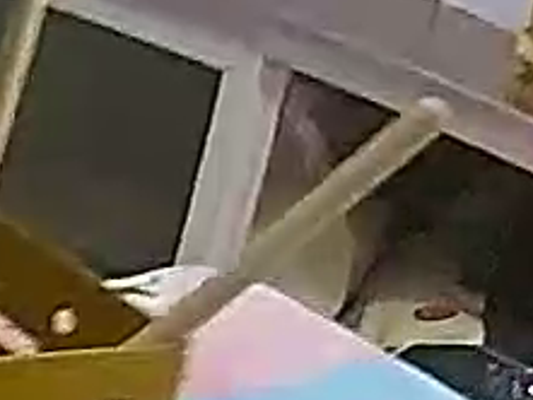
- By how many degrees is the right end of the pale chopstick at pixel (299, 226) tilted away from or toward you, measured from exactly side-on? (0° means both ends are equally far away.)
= 7° toward
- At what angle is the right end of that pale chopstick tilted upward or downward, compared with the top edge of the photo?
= 39° up
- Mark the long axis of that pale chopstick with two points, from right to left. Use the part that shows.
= (441, 106) and (151, 344)
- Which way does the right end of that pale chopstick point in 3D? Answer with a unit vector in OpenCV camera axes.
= [0.78, -0.61, -0.12]
